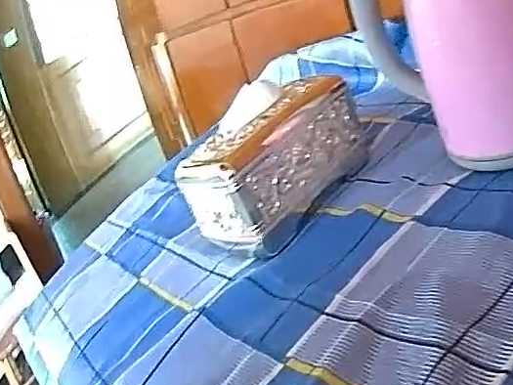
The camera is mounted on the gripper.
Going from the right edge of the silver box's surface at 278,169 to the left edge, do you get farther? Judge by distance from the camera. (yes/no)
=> No
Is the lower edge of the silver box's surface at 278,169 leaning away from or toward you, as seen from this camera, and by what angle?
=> Toward me by 1°
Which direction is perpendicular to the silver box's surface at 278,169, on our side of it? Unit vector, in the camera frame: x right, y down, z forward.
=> (0.53, 0.01, -0.85)
